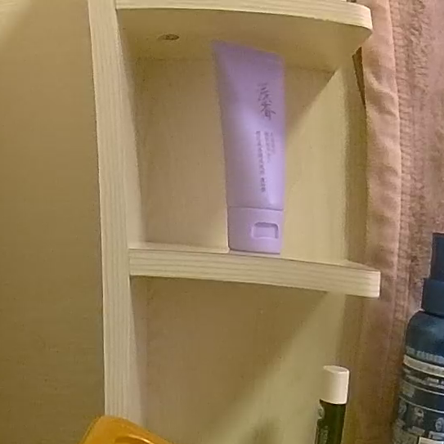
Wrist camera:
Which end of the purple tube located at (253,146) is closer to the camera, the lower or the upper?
lower
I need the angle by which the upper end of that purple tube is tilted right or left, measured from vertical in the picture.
left by 1 degree
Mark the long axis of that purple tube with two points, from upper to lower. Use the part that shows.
(248,42) and (253,251)
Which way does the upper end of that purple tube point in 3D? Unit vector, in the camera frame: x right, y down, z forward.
(0.05, -0.99, 0.09)
